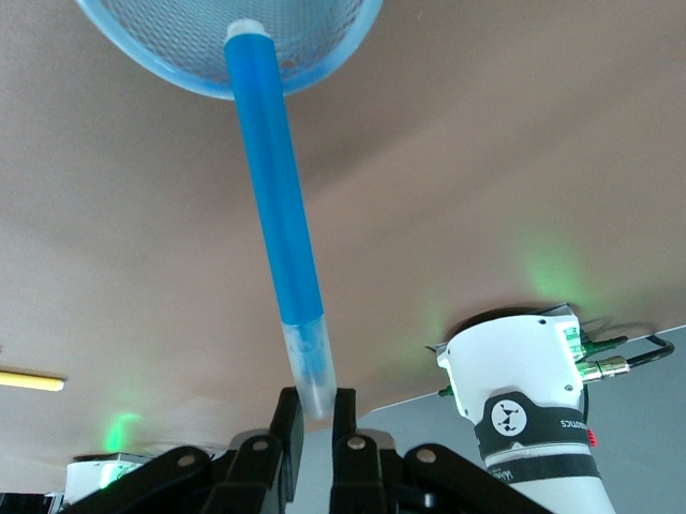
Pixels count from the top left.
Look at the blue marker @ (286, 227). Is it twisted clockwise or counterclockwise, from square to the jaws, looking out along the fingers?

counterclockwise

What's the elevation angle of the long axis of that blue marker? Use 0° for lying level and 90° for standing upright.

39°

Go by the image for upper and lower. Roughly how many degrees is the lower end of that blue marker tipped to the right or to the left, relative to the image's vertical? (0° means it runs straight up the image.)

11° to the right

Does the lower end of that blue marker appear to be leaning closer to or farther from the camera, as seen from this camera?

farther from the camera

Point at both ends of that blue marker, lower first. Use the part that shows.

(324, 417) and (244, 20)

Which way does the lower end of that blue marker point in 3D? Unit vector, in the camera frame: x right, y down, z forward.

(0.16, 0.95, 0.26)

